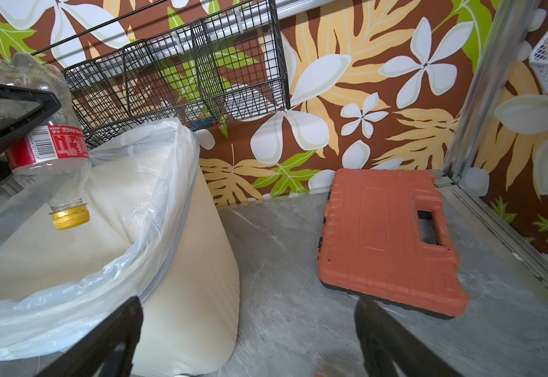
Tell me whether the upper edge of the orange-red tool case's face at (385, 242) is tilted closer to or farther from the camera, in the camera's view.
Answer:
farther from the camera
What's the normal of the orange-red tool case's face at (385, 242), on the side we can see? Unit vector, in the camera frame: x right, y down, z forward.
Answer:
[-0.19, -0.74, -0.64]
